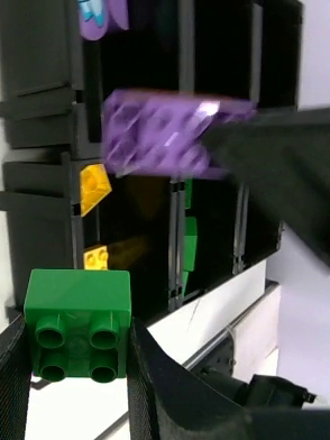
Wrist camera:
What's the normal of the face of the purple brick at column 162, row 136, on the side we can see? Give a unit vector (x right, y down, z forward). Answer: [0.05, 0.32, -0.95]
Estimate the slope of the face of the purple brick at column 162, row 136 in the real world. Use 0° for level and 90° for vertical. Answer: 53 degrees
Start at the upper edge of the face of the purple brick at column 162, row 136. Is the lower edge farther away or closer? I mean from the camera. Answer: farther away
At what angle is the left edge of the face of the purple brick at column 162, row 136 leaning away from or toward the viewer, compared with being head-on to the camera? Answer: 3 degrees toward the viewer
